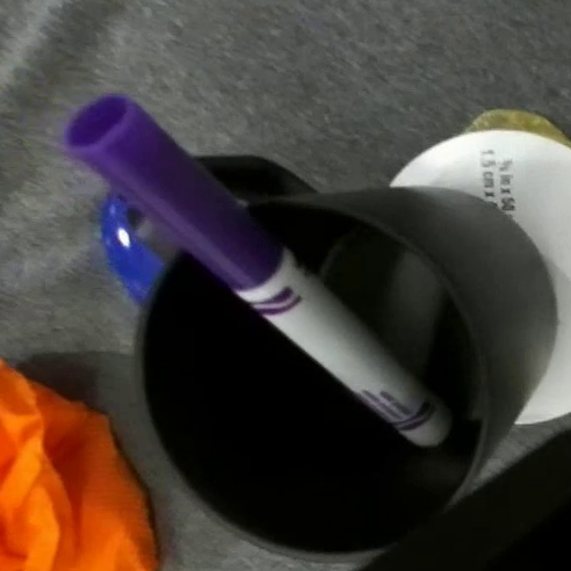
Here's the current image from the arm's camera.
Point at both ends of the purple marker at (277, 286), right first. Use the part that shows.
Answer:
(443, 439) and (83, 107)
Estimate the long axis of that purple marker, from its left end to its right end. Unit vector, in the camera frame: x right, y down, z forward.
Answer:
(0.54, 0.54, 0.65)
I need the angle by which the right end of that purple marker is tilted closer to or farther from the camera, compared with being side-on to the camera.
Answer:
43 degrees farther
